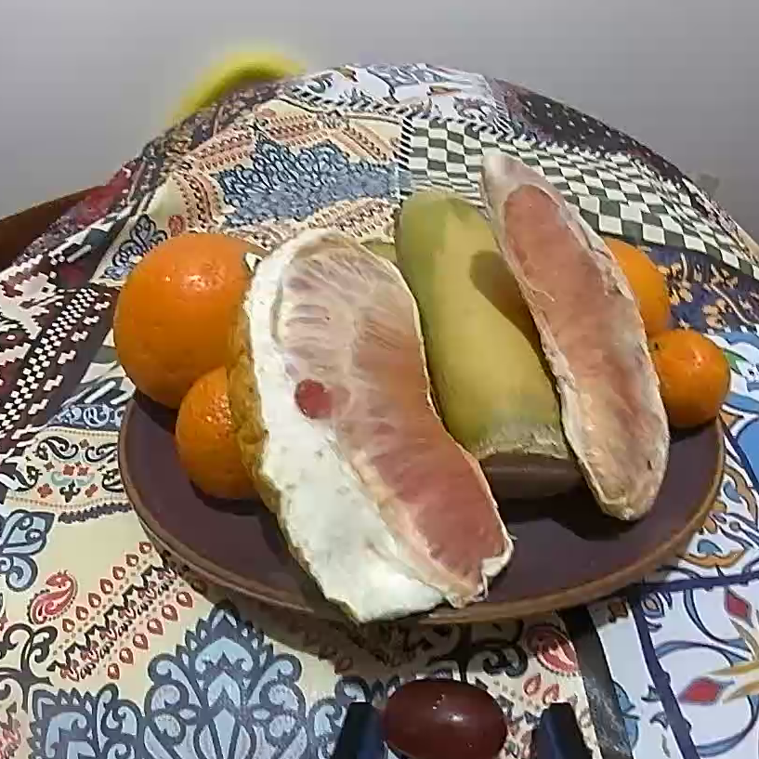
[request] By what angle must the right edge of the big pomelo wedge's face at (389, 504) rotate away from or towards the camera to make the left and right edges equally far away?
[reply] turn it 32 degrees towards the camera
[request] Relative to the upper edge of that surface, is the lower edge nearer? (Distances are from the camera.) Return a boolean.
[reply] true
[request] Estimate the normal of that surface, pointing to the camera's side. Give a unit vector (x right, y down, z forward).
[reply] x=0.47, y=-0.57, z=-0.67
